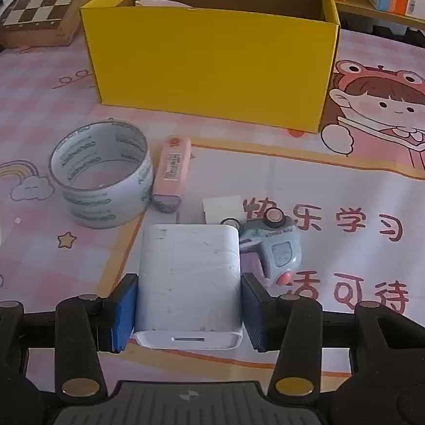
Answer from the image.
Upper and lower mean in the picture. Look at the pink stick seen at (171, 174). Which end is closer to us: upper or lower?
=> the lower end
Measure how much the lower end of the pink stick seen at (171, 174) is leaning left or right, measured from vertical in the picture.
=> 14° left
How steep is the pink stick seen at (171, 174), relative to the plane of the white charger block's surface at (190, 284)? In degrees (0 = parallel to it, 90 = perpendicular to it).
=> 6°
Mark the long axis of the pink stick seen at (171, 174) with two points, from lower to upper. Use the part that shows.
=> (162, 211) and (181, 136)
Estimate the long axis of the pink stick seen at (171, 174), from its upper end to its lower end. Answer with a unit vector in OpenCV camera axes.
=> (-0.14, 0.85, -0.51)
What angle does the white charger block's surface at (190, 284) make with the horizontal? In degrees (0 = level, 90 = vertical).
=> 4°
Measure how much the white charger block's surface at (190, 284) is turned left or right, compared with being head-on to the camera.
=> 0°
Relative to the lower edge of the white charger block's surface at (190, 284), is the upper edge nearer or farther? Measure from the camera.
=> farther
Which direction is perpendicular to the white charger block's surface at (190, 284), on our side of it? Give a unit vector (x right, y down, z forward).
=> (0.05, -0.59, -0.81)
